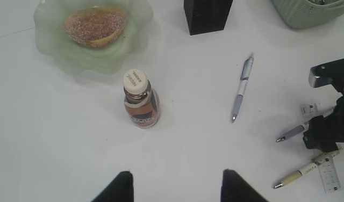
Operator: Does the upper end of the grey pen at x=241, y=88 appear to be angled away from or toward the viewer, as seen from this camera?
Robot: away
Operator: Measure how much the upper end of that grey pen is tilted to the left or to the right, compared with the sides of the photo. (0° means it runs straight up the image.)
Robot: right by 16 deg
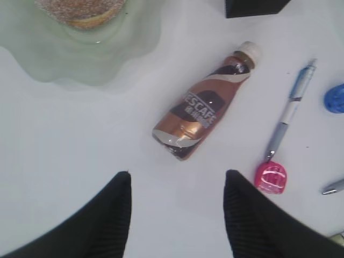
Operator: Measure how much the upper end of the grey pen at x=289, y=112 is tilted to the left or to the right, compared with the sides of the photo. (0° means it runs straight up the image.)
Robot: right by 24 deg
